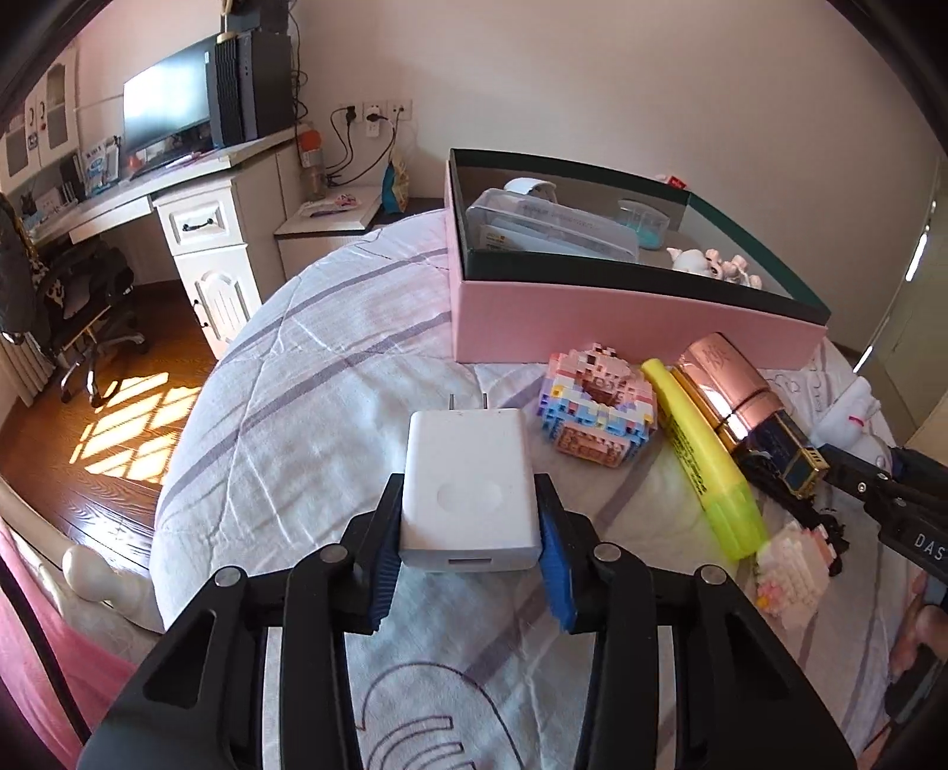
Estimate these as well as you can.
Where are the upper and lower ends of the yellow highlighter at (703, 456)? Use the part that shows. (645, 362) and (751, 554)
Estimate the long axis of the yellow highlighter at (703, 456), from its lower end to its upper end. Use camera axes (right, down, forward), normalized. [-0.25, -0.75, 0.62]
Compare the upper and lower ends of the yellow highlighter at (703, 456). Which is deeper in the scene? upper
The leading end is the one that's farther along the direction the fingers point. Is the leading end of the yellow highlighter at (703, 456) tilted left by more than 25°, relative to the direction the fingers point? no
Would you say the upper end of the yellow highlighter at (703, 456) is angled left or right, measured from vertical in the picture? left
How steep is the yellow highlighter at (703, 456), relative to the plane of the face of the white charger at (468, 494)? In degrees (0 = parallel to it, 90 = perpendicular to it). 4°
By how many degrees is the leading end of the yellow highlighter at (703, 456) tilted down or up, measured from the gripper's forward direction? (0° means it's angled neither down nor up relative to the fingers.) up by 35°
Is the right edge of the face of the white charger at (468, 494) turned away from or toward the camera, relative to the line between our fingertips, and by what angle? toward by 3°
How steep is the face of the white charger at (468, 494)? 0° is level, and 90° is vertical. 6°
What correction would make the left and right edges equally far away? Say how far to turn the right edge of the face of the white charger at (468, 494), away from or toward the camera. turn it away from the camera by 2°
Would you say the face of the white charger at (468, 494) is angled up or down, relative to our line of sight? up
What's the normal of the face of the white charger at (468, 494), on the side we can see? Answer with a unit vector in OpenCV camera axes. [-0.02, -0.69, -0.72]
